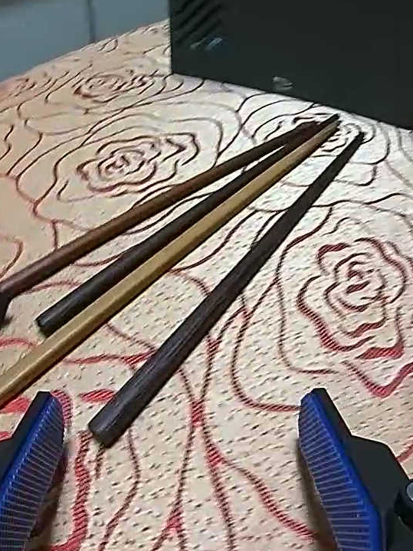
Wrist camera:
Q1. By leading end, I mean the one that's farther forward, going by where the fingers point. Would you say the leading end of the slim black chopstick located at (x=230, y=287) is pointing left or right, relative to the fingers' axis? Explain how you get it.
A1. Ends: upper (x=363, y=133); lower (x=94, y=439)
Axis, lower to upper (right, down, forward): x=0.53, y=-0.55, z=0.65
Fingers: x=-0.05, y=-0.24, z=0.97
Result: right

